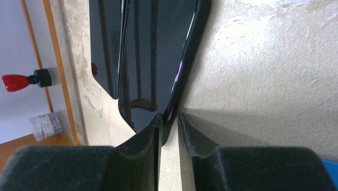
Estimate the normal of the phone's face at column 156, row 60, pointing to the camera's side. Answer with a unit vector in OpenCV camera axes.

(-0.70, 0.26, -0.66)

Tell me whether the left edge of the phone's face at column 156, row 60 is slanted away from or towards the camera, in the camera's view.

Away from the camera.

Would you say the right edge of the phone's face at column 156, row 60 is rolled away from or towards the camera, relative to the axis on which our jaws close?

Towards the camera.

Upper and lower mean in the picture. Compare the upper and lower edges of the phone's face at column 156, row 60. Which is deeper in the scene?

The lower edge.

